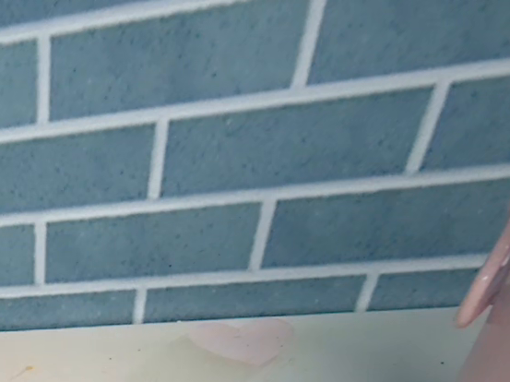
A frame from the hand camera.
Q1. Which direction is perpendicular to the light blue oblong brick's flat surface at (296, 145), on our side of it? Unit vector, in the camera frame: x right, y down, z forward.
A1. (0.17, 0.29, -0.94)

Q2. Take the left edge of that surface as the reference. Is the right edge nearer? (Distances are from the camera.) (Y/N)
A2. N

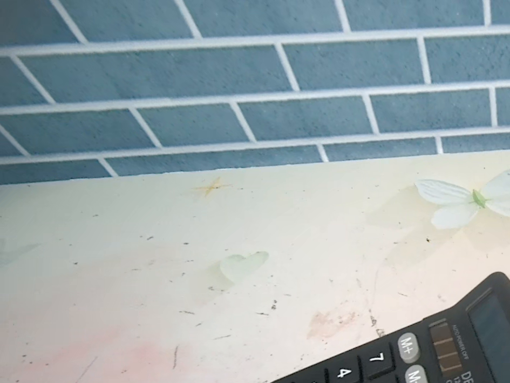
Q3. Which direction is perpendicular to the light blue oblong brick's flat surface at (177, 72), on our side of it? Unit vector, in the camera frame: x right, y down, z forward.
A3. (-0.36, 0.55, -0.75)

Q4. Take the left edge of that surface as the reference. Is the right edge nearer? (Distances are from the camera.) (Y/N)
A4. Y

